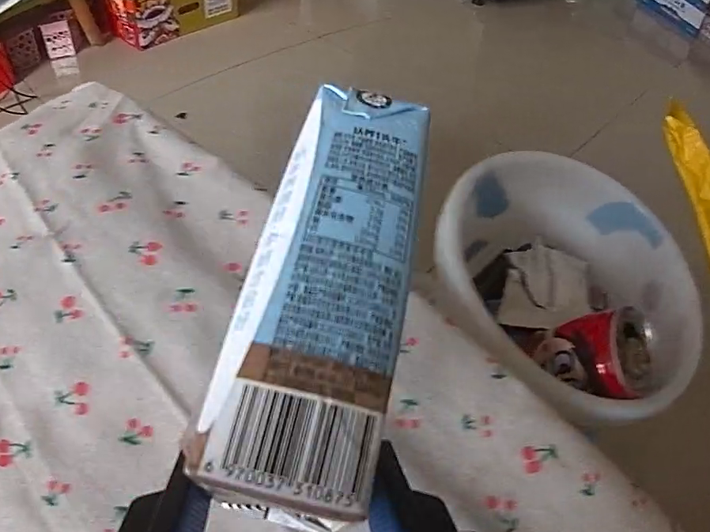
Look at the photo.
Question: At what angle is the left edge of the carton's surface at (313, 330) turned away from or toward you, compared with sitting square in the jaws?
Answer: Away from me by 1 degree

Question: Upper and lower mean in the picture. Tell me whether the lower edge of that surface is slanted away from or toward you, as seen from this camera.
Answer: Toward me

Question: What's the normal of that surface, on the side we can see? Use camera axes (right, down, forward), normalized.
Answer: x=0.13, y=-0.47, z=-0.87

